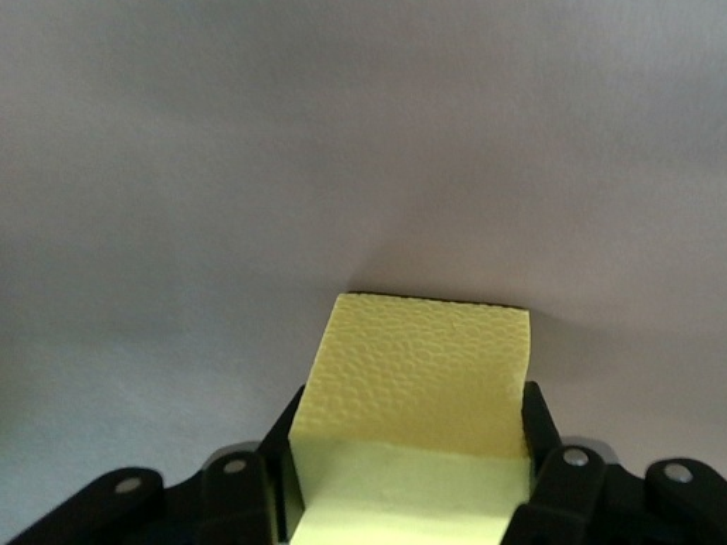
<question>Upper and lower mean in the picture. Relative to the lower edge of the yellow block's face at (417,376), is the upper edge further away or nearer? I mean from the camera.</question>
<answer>further away</answer>
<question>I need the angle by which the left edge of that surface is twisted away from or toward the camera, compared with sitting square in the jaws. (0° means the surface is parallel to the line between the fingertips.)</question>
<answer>toward by 6°</answer>
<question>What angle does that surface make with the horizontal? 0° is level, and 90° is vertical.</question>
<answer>88°</answer>
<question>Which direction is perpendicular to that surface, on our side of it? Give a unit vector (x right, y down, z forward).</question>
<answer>[0.02, -0.84, -0.54]</answer>
